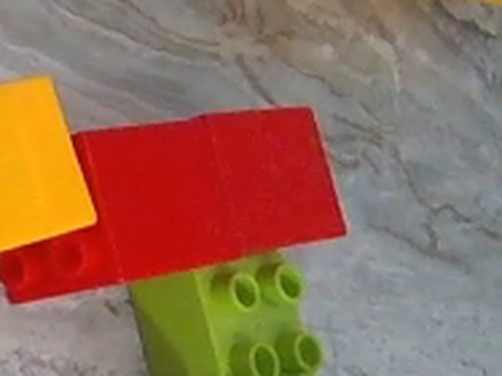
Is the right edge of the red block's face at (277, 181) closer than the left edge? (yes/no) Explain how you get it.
Normal (right, down, forward): (0.80, -0.22, -0.56)
Result: No
